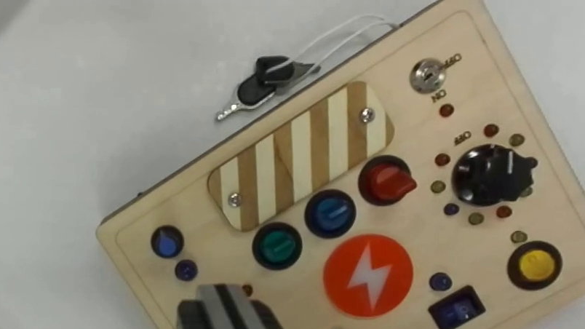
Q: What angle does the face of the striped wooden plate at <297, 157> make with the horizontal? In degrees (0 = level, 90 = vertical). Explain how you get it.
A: Normal (right, down, forward): (0.20, -0.01, -0.98)
Up: (0.19, 0.02, -0.98)
Result: 2 degrees
